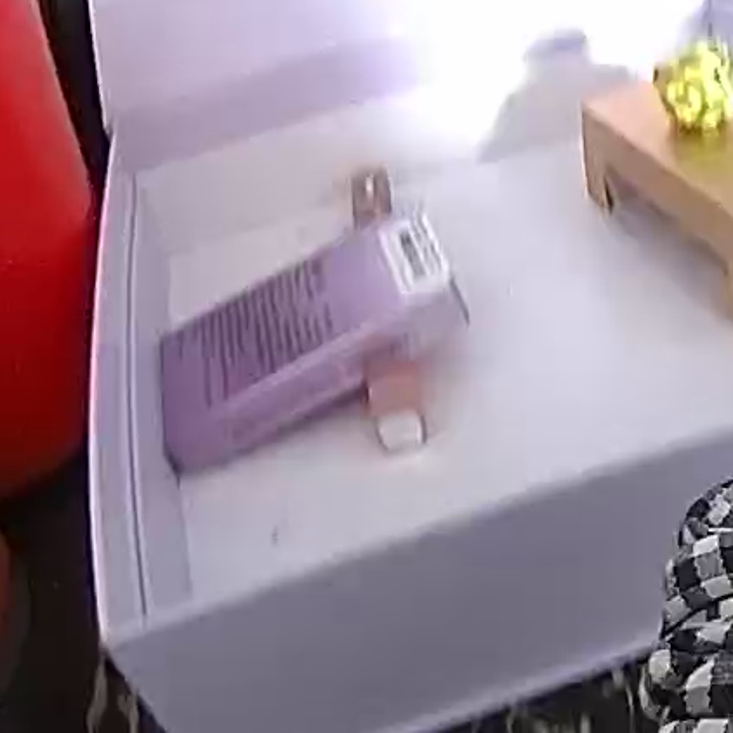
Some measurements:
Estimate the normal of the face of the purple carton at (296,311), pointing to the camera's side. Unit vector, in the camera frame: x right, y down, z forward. x=-0.42, y=-0.67, z=-0.61
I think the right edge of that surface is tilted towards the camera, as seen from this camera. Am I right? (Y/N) Y
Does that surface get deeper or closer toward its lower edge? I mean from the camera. Closer.
